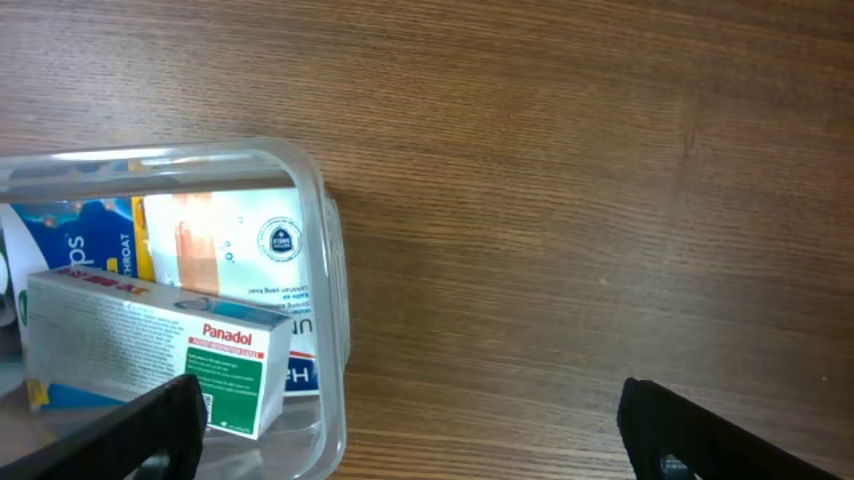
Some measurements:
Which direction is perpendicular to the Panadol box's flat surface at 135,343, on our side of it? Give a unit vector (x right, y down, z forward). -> x=-0.14, y=0.09, z=-0.99
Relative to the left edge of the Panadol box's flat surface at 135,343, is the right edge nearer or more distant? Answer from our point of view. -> nearer
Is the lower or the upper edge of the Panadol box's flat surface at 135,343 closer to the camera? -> upper
